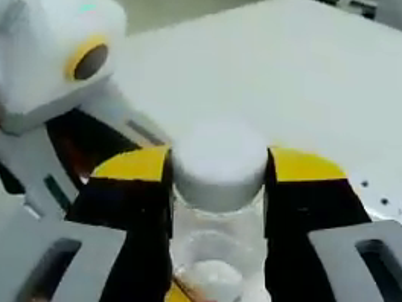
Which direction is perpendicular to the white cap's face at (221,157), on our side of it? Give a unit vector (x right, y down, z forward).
(0.04, -0.61, -0.79)
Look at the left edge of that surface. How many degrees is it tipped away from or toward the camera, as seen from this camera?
5° toward the camera
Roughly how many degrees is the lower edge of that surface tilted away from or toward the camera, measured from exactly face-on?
37° toward the camera
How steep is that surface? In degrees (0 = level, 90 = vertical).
8°
